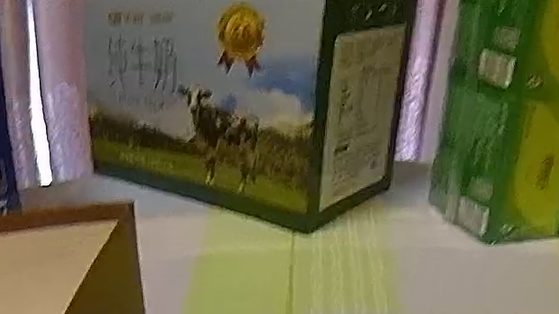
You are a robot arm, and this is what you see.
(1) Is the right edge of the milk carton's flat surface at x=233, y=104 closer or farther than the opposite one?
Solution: closer
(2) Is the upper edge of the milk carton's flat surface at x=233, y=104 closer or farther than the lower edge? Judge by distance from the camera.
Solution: closer
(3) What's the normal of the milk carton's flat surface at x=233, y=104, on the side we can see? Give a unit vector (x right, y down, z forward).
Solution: [-0.61, 0.28, -0.74]
